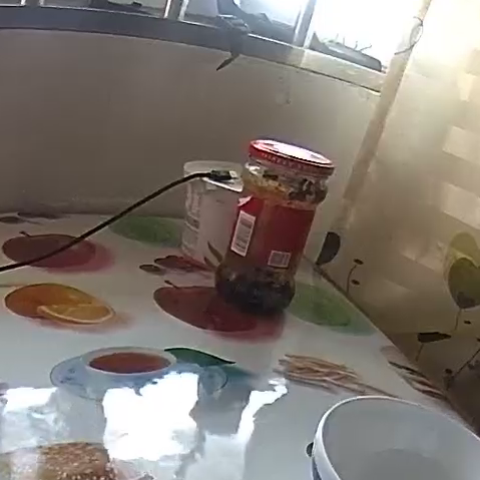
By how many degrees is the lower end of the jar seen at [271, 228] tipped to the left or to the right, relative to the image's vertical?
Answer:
16 degrees left
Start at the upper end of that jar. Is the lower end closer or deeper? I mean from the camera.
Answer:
Deeper
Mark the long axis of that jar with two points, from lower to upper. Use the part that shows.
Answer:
[247, 312] and [296, 145]
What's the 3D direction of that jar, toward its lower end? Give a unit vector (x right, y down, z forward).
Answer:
x=-0.24, y=0.93, z=0.29
